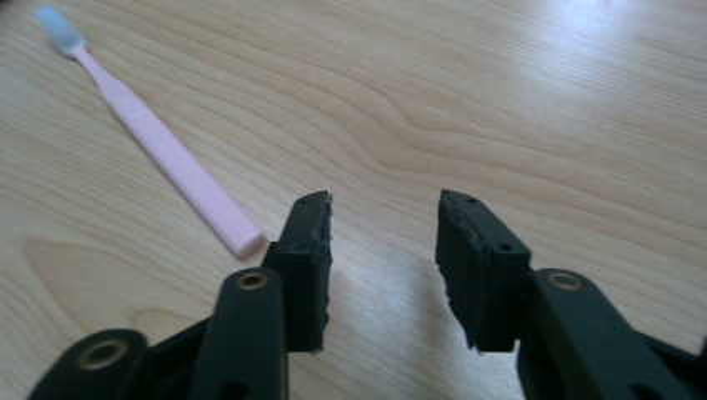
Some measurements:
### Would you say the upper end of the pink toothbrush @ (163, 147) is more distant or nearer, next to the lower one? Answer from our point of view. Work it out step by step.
Ends: upper (37, 9); lower (255, 249)
Axis, lower to upper (right, down, forward): x=-0.70, y=-0.61, z=0.37
Result: More distant

